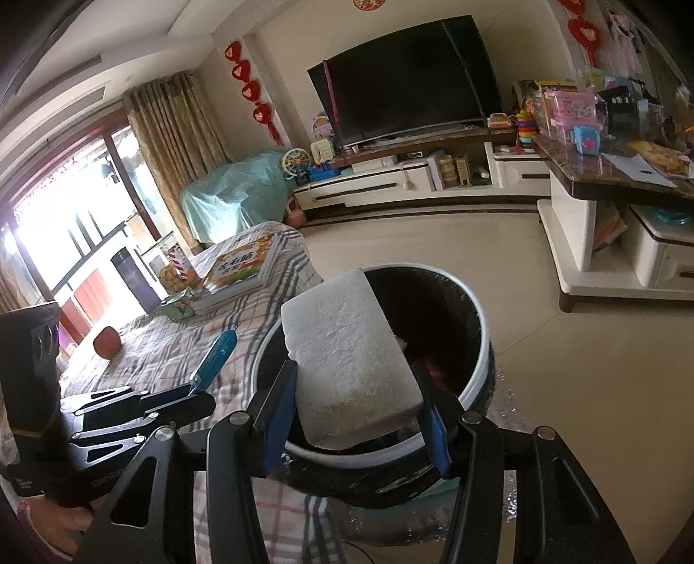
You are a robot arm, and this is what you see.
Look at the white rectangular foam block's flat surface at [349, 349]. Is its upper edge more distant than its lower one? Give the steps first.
Normal (right, down, forward): (-0.36, -0.63, -0.69)
Result: yes
